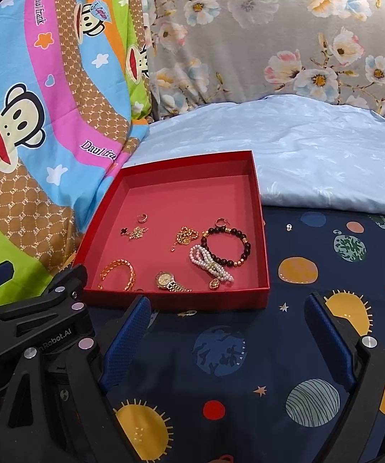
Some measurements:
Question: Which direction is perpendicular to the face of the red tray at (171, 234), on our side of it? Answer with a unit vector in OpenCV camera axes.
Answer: (-0.23, -0.64, -0.73)

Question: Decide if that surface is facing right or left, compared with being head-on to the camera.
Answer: left

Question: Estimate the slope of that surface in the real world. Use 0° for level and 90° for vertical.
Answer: 10°

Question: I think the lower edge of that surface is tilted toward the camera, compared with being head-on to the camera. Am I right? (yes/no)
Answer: yes

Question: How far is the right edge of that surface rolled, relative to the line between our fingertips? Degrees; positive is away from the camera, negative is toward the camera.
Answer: -6

